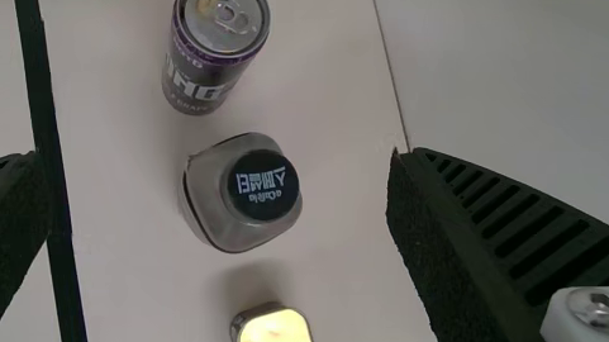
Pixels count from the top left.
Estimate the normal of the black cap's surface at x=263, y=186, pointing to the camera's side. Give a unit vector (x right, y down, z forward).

x=0.33, y=-0.11, z=-0.94

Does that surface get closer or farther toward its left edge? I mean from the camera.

closer

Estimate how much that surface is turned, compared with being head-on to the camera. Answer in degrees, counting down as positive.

-5

